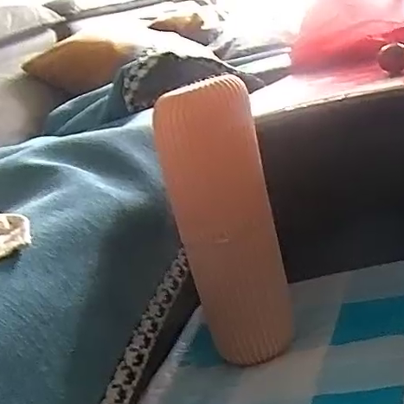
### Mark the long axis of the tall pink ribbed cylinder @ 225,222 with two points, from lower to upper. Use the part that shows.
265,362 and 194,82

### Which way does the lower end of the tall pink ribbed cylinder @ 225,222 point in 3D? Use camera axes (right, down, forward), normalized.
x=0.29, y=0.93, z=0.23

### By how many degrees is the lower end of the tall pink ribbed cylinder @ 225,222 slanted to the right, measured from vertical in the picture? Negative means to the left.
14

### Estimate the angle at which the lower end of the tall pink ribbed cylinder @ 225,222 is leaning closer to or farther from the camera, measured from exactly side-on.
17 deg farther from the camera

